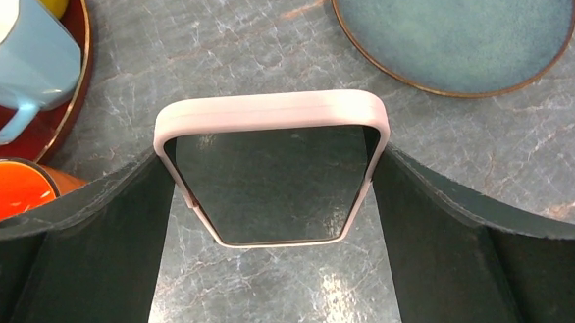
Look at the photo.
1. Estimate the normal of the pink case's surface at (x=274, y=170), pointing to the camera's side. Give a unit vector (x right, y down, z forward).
(0.04, 0.91, -0.41)
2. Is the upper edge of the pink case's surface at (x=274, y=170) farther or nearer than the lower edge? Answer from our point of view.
Nearer
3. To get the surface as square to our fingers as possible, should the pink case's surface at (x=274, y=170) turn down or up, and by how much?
Turn it up by 6°
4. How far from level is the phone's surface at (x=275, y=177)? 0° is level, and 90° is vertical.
76°
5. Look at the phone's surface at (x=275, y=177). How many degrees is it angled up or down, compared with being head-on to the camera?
Down by 68°
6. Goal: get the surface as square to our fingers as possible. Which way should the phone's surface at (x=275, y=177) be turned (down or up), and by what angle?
Turn it up by 6°
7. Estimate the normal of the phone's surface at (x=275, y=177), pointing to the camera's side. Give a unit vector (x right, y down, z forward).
(0.04, 0.91, -0.41)
